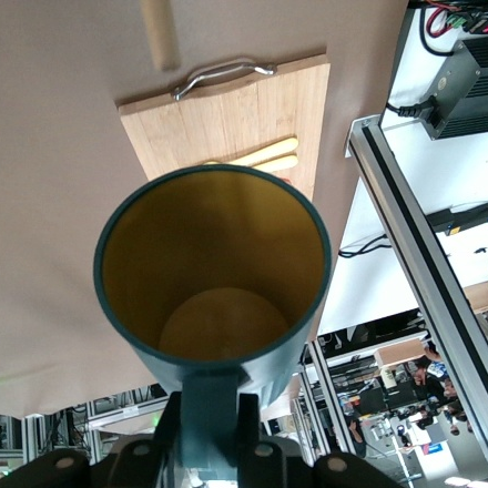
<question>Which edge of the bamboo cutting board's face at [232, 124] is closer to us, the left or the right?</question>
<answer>left</answer>
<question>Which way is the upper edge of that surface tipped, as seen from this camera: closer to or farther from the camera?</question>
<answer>closer</answer>
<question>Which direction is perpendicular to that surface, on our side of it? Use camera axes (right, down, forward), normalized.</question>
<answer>[0.26, 0.85, -0.46]</answer>
